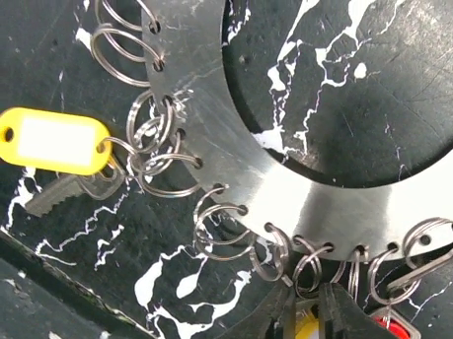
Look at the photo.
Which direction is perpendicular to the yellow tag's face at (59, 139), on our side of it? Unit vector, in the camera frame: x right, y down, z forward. x=-0.30, y=0.05, z=-0.95
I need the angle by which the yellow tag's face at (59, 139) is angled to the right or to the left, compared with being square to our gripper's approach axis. left by 8°
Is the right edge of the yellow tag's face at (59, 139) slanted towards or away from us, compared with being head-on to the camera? towards
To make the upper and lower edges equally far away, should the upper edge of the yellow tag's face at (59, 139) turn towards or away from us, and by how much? turn it away from us by 1°
